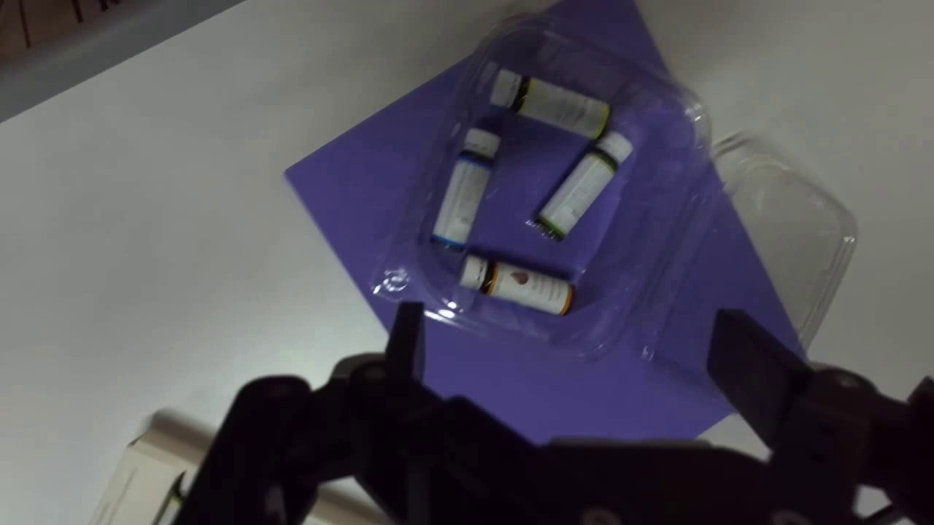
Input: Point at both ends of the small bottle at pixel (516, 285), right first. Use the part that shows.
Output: (571, 300) and (462, 269)
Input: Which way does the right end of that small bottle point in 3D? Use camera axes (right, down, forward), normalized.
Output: [0.96, 0.28, 0.10]
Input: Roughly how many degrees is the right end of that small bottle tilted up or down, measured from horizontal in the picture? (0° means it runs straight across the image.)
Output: Down by 16°
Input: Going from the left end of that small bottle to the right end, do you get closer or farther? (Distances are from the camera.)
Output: Farther
